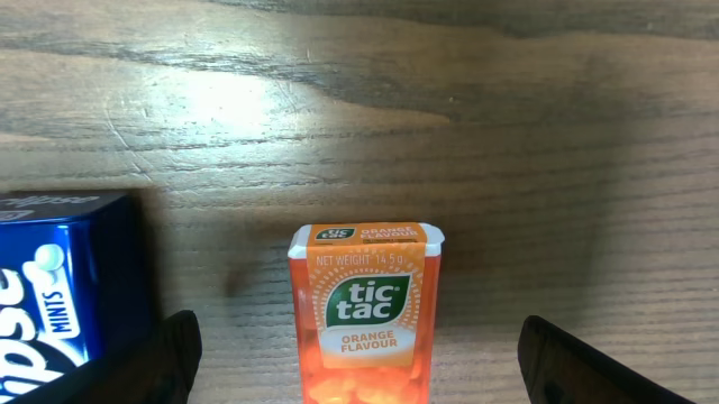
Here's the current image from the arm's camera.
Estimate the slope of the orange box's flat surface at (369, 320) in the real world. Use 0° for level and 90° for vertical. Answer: 2°
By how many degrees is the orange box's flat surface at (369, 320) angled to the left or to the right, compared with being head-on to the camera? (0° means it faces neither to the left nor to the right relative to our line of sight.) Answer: To the right by 8°
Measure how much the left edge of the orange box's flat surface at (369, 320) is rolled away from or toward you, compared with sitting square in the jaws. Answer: Toward me by 8°
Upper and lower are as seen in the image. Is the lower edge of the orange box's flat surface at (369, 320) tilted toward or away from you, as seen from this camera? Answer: Away from me
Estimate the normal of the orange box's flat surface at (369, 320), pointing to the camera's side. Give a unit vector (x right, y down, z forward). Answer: x=0.09, y=0.27, z=-0.96
